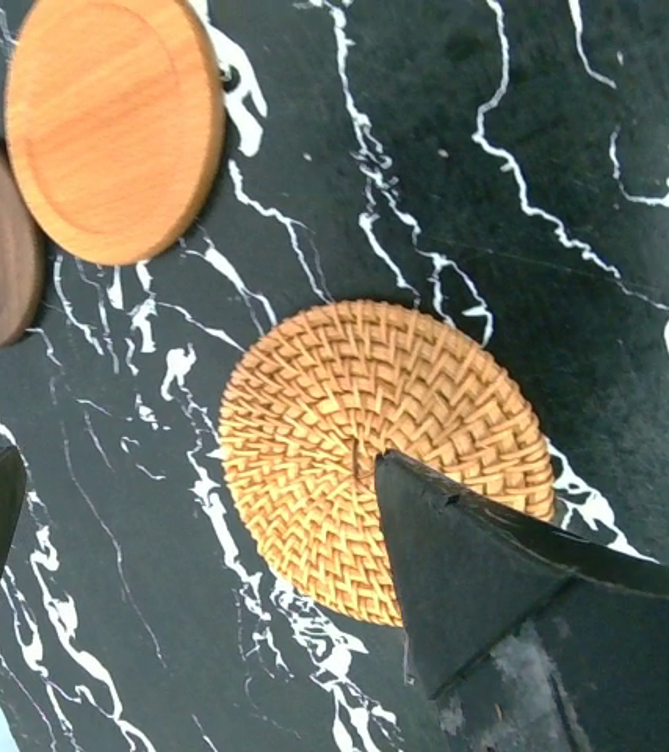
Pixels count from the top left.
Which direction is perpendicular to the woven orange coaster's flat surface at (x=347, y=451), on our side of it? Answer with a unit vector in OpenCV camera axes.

x=-0.29, y=0.24, z=-0.92

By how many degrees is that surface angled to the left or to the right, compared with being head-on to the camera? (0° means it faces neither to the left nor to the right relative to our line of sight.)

17° left.

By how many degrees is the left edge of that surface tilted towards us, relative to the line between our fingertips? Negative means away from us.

-29

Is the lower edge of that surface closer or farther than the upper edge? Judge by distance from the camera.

Farther.

